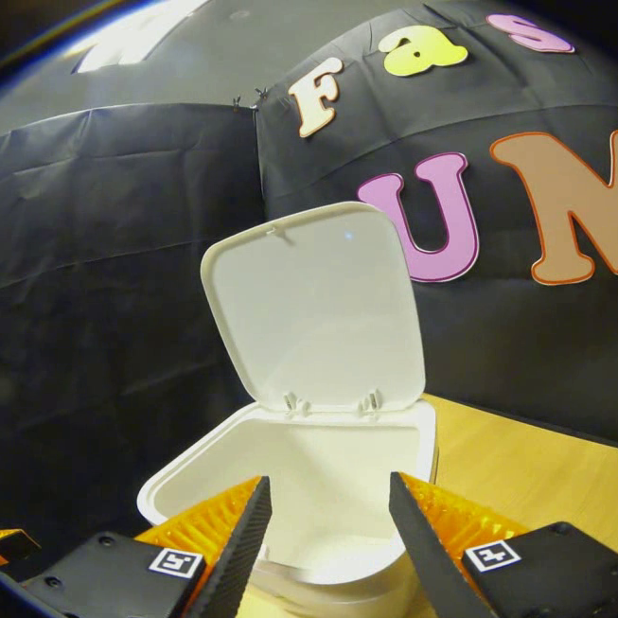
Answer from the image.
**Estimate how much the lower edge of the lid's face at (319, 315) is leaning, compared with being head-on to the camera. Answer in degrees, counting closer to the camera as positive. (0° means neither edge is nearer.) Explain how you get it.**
Normal (right, down, forward): x=-0.34, y=0.24, z=-0.91
Result: -16

